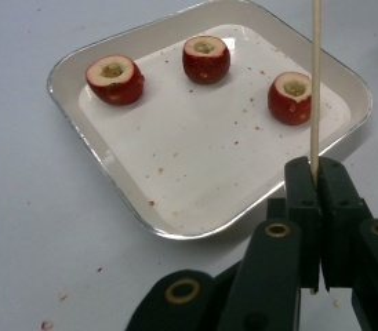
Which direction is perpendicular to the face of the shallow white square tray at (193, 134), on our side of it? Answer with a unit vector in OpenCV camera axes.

x=-0.16, y=-0.53, z=-0.83

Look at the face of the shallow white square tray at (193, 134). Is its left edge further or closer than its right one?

Further

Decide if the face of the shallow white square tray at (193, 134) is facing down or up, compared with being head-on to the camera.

Up

